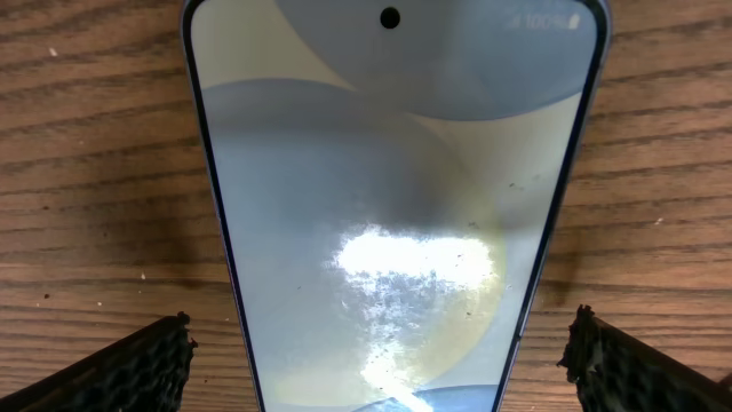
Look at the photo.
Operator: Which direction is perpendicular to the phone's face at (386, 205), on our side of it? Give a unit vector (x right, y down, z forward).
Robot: [-0.05, 0.49, -0.87]
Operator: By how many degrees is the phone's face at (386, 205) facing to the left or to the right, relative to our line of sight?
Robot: 0 degrees
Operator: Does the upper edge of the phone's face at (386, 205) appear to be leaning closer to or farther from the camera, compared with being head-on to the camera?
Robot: closer
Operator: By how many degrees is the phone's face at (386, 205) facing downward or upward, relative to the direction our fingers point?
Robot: 4 degrees down
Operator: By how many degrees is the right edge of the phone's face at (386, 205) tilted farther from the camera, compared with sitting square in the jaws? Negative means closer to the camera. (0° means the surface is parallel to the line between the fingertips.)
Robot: -2
